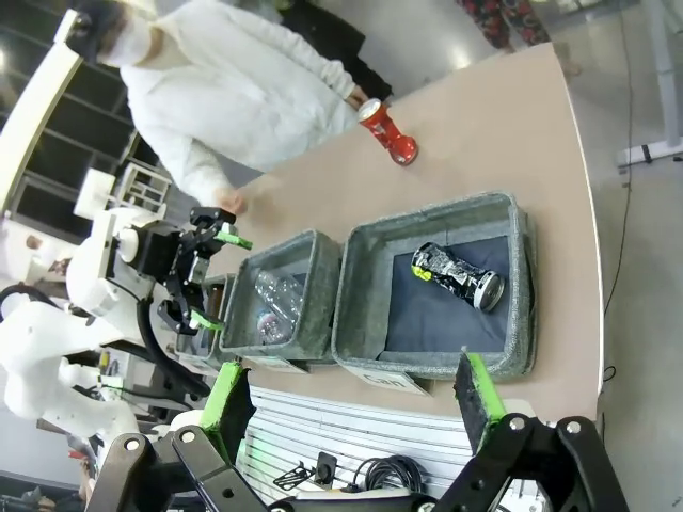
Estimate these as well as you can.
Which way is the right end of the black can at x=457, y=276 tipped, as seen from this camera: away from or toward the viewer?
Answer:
Toward the viewer
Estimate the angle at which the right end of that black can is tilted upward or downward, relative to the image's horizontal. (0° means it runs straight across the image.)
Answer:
28° downward
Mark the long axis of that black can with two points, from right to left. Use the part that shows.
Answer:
x=499, y=299 and x=414, y=253
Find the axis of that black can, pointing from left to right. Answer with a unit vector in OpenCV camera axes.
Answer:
(0.51, 0.34, -0.79)
